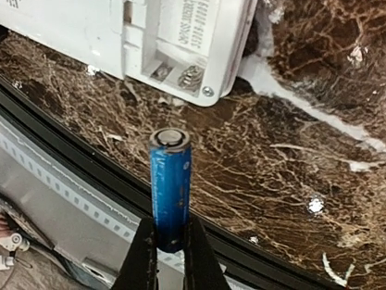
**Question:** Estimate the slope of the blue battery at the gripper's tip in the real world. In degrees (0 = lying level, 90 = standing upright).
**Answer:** 13 deg.

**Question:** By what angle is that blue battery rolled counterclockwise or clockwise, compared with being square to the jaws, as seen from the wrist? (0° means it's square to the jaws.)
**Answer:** Clockwise by 1 deg.

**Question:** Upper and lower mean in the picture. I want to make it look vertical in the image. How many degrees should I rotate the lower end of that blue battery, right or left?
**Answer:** Turn it right by 1 deg.

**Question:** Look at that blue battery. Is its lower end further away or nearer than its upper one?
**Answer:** Further away.

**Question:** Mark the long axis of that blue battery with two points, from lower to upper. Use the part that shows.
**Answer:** (168, 252) and (171, 128)

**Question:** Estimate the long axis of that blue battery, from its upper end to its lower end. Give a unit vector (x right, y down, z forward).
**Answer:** (-0.05, 0.80, 0.60)

